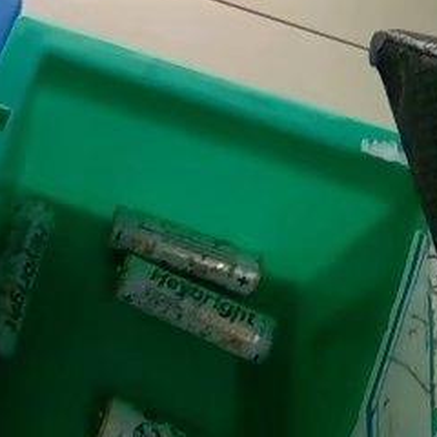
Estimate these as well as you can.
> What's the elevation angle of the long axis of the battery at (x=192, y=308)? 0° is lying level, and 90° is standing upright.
2°
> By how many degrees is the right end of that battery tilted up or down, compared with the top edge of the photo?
24° down
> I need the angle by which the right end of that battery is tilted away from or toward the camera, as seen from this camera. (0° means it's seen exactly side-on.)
6° away
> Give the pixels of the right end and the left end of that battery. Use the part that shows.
(x=271, y=344) and (x=118, y=275)
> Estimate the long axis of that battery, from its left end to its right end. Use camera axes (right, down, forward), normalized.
(0.93, 0.36, 0.10)
